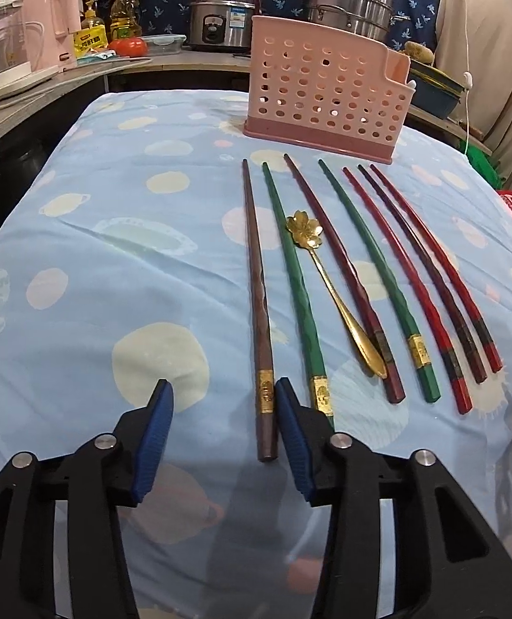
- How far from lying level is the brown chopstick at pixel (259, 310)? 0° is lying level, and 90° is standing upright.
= 0°
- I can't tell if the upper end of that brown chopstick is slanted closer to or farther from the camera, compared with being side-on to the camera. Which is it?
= Farther
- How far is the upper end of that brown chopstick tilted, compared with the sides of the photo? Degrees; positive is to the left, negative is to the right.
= 5
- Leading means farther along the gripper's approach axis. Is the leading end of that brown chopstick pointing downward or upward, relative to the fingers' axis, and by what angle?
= Up by 40°
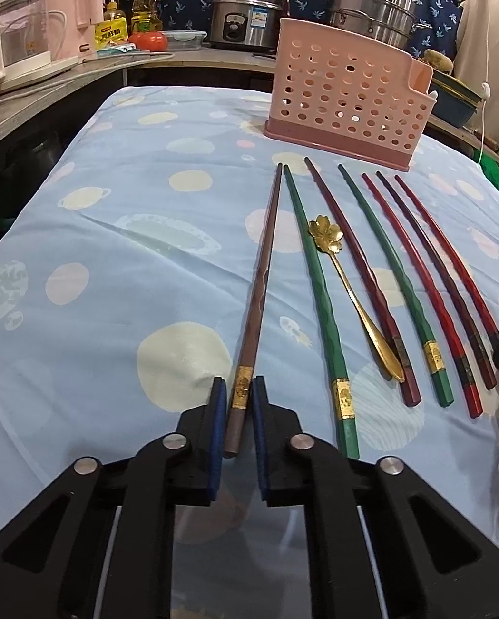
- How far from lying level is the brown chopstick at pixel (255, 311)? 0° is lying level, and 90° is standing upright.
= 1°
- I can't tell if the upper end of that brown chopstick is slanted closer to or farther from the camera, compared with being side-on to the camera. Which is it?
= Farther
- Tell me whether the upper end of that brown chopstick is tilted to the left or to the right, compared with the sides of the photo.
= Right
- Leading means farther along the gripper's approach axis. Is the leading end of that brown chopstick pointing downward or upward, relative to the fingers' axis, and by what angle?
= Up by 39°
